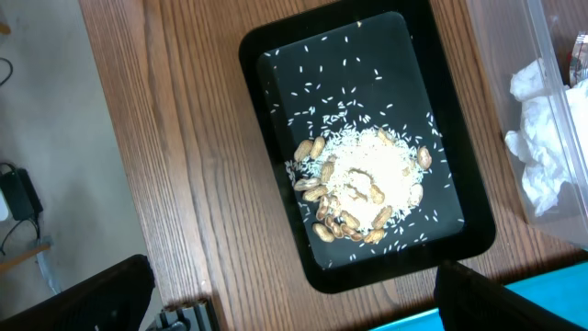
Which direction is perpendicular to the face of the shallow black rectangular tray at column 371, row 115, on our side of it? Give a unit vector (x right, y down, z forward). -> [-0.07, 0.03, -1.00]
